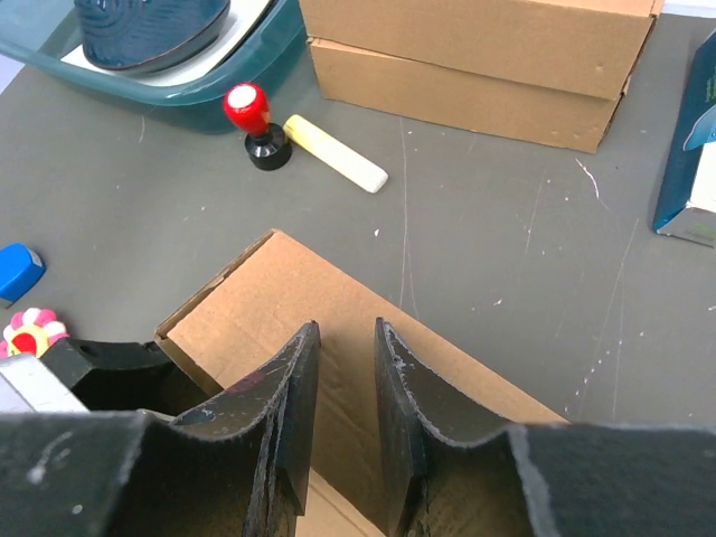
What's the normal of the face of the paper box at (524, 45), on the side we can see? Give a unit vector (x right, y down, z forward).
[-0.43, 0.83, -0.37]

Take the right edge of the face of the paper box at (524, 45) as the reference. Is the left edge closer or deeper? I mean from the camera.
deeper

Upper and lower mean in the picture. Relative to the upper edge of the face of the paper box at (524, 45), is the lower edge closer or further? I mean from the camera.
further

